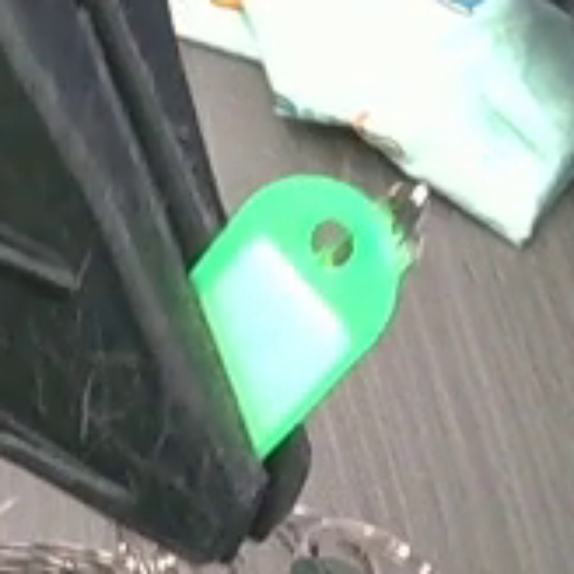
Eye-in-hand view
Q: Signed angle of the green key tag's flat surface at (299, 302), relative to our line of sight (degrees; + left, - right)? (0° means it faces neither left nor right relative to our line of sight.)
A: 24
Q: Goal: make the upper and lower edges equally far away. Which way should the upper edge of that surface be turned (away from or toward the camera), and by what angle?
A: turn it away from the camera by 5°
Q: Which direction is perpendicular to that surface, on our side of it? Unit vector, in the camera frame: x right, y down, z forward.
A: x=-0.41, y=0.07, z=-0.91
